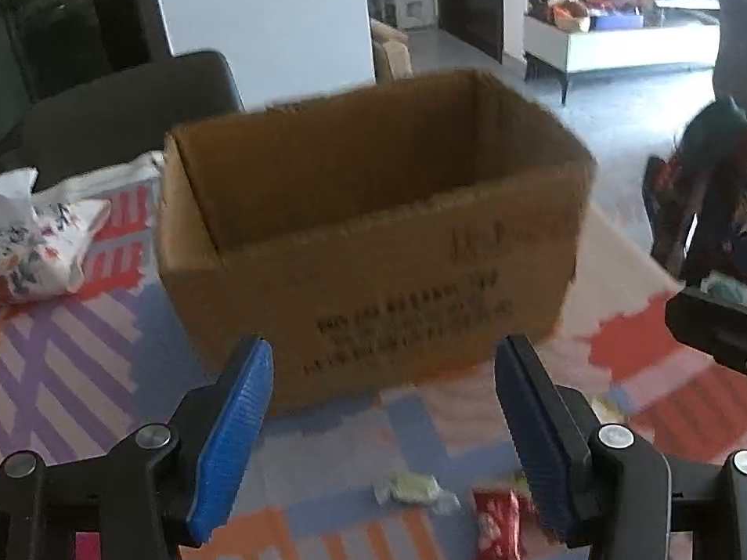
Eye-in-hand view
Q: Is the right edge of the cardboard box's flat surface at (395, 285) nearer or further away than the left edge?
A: further away
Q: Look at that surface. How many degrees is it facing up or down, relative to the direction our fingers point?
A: 23 deg down
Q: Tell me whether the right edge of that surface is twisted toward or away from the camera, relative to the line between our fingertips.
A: away
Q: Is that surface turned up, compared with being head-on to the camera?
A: no
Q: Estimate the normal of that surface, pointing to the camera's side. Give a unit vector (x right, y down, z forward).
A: x=0.27, y=0.69, z=-0.67
